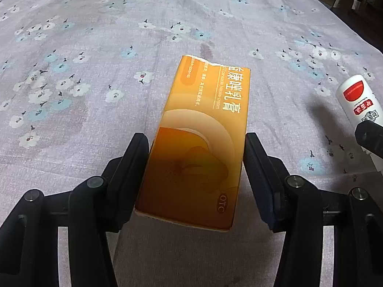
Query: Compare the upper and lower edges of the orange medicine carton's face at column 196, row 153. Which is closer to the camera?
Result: Lower.
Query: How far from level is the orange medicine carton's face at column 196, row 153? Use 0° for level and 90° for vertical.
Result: 8 degrees.
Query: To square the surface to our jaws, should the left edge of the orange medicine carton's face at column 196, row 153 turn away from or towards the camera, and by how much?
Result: Turn it away from the camera by 3 degrees.
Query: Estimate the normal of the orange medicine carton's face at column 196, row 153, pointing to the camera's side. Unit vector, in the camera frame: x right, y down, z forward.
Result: x=0.04, y=-0.42, z=-0.91
